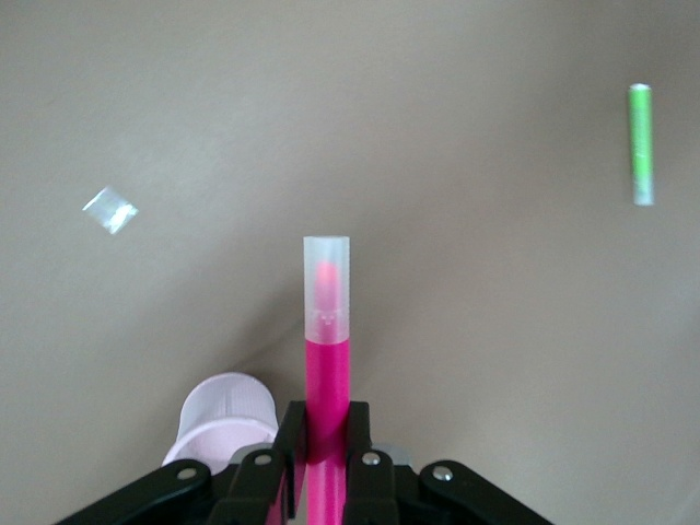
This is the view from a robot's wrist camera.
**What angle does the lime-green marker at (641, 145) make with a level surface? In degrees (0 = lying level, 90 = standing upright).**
0 deg.

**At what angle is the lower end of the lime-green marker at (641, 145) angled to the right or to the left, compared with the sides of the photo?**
3 deg right.

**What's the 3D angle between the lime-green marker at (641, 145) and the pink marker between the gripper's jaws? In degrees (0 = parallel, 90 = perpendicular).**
11 deg.

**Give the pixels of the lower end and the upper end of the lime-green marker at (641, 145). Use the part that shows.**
(644, 205) and (639, 83)

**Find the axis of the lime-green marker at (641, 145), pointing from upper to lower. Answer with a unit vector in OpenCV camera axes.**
[0.16, 0.97, 0.16]

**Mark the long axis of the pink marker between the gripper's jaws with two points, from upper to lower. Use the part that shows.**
(328, 237) and (327, 524)

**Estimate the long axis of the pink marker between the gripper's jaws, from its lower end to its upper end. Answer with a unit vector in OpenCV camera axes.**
[0.01, -1.00, -0.09]

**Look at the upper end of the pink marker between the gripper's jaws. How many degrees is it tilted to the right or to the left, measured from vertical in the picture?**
0 deg.

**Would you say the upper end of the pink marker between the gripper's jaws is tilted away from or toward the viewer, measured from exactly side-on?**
Toward.

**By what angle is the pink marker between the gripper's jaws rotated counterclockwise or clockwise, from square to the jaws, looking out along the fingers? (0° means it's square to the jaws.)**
2 deg CW.

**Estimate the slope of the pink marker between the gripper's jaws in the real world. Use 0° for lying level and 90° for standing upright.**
1 deg.

